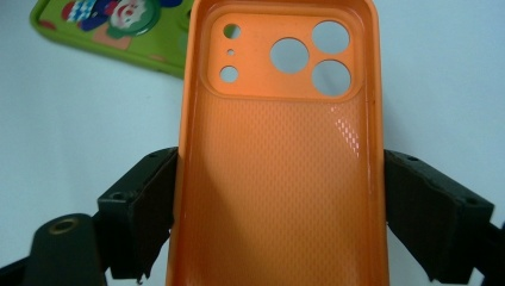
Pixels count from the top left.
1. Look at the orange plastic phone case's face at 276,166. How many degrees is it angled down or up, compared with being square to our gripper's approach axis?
Up by 27 degrees
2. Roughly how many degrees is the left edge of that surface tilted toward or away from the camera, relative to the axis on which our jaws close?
Away from the camera by 2 degrees
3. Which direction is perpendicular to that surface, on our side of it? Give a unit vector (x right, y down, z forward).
[-0.02, -0.16, -0.99]
